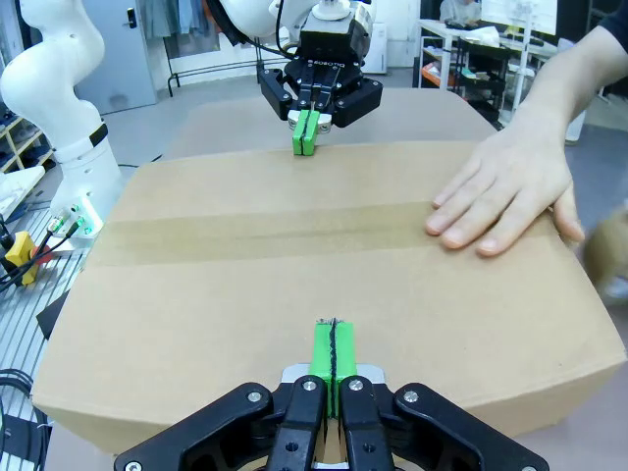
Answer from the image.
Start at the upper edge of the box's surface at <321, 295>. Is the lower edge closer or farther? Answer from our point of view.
Closer
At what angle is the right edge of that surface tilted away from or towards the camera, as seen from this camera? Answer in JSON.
{"direction": "towards", "degrees": 5}
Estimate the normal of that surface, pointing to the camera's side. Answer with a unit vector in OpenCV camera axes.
x=-0.08, y=-0.77, z=-0.63
